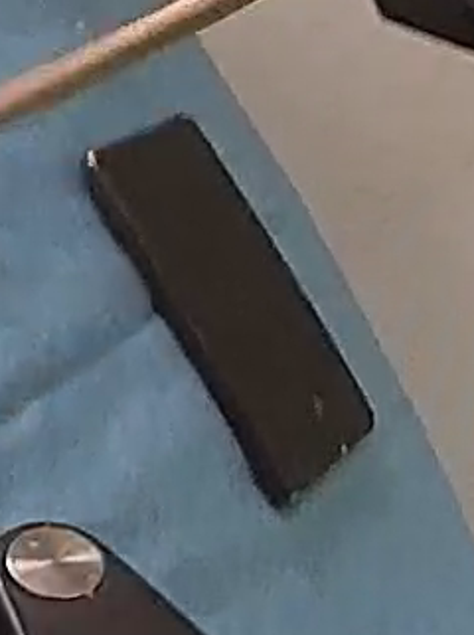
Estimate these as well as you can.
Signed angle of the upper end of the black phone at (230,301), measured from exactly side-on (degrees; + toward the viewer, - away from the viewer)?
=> -5
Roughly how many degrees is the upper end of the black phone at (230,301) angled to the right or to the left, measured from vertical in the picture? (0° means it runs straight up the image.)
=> to the left by 29°
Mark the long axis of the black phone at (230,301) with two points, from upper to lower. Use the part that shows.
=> (125,125) and (326,479)
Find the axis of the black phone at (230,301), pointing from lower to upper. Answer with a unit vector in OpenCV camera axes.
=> (-0.53, -0.84, 0.07)
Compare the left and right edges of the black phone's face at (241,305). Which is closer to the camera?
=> the left edge
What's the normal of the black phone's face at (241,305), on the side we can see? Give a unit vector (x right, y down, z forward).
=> (0.63, -0.45, -0.63)
